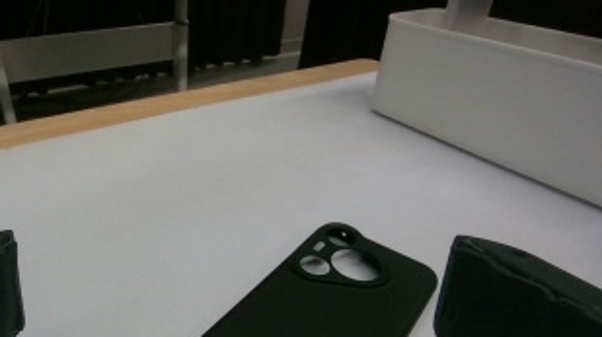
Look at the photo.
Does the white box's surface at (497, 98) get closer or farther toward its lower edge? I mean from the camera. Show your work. Normal (right, down, forward): [-0.70, 0.28, -0.65]
Result: farther
